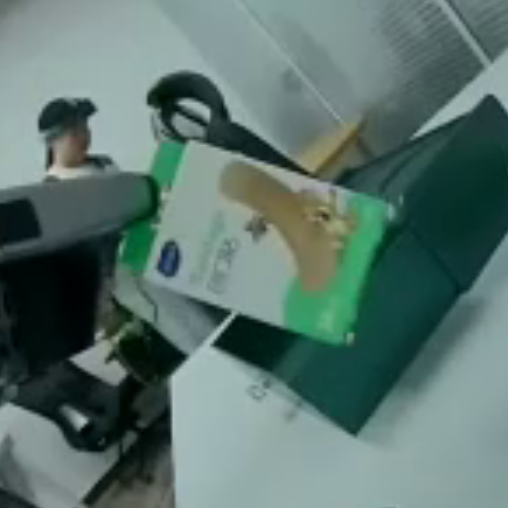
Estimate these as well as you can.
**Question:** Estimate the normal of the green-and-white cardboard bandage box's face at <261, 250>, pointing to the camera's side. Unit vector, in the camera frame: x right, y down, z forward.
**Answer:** [-0.29, -0.05, -0.96]

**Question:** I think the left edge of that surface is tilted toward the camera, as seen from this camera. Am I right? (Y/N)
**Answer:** N

